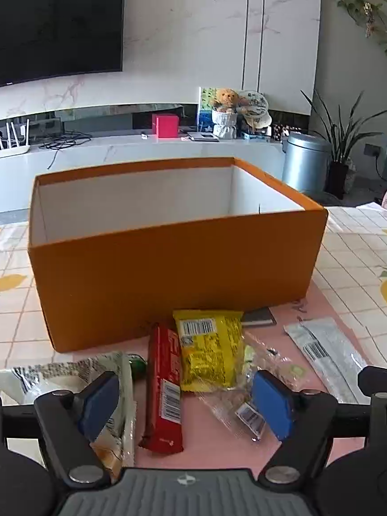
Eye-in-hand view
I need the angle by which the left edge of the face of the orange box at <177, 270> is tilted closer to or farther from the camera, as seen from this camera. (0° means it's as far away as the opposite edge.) Closer by 24 degrees
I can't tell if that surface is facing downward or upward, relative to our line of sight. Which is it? Down
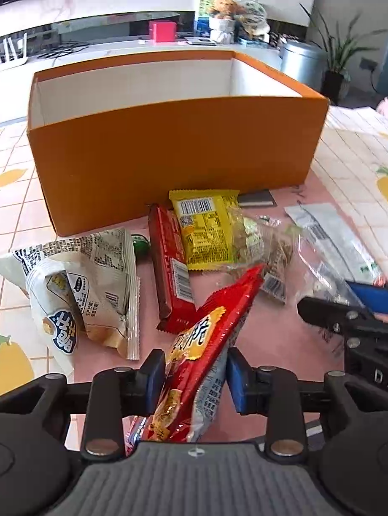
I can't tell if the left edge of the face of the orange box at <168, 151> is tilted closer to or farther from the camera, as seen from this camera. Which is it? Closer
